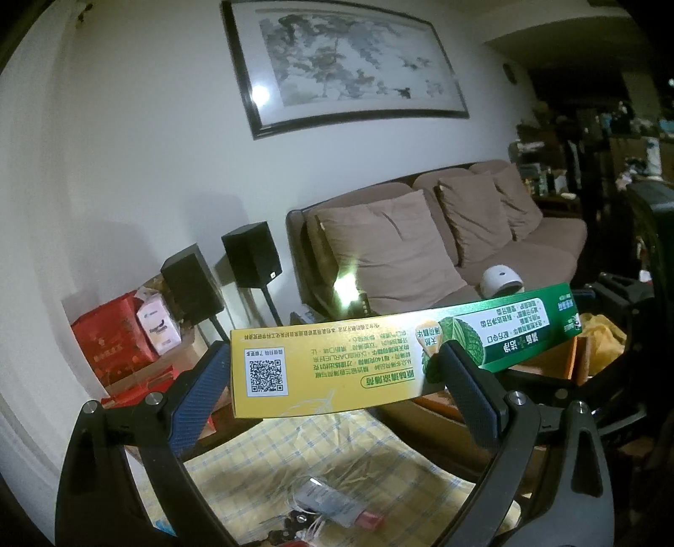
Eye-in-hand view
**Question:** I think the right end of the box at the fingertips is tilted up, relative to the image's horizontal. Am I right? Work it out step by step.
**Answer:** Ends: right (575, 303); left (230, 376)
Result: yes

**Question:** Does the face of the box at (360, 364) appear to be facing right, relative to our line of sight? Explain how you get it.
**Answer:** Normal (right, down, forward): x=0.09, y=-0.45, z=-0.89
Result: yes

